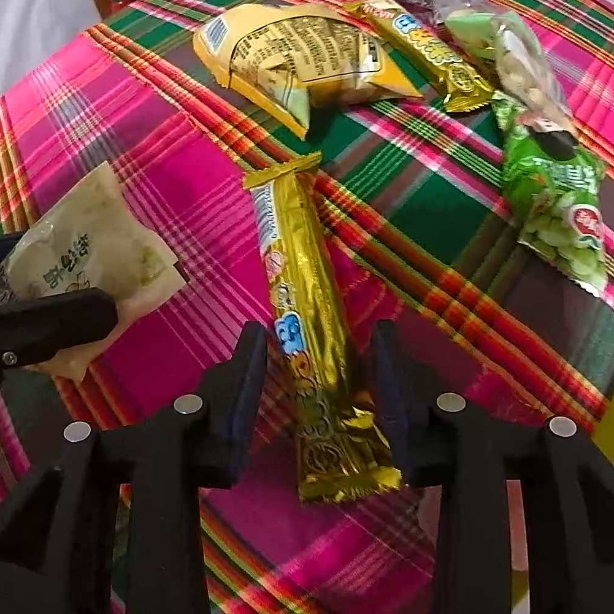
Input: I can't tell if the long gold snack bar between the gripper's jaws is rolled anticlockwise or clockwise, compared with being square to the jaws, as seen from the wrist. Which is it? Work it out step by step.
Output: Ends: upper column 275, row 162; lower column 357, row 499
Axis, lower to upper (right, down, forward): x=-0.22, y=-0.92, z=0.34
Fingers: x=0.02, y=-0.44, z=0.90
Result: Anticlockwise.
